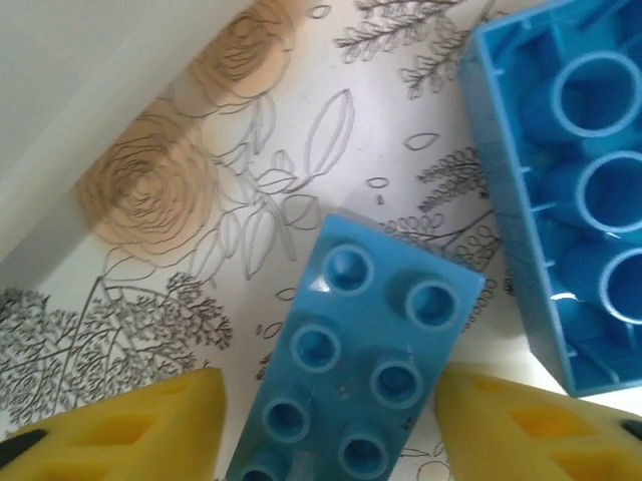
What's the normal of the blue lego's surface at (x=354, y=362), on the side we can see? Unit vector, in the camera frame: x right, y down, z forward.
x=-0.17, y=0.11, z=-0.98
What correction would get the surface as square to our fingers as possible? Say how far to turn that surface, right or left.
Turn it right by 9 degrees
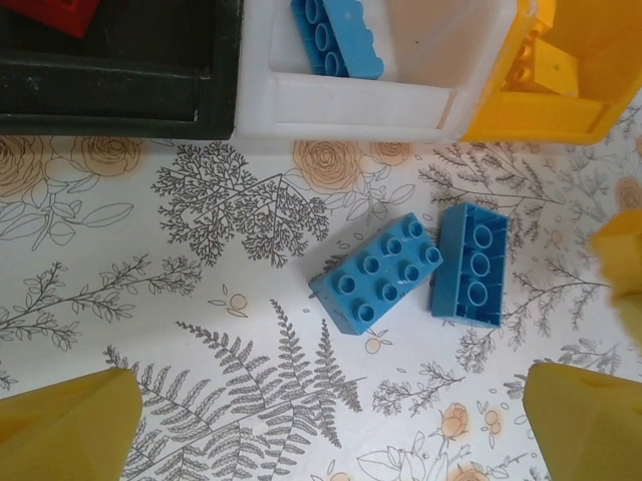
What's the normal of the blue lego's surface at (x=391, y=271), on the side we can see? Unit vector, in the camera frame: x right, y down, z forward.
x=0.34, y=-0.18, z=-0.92
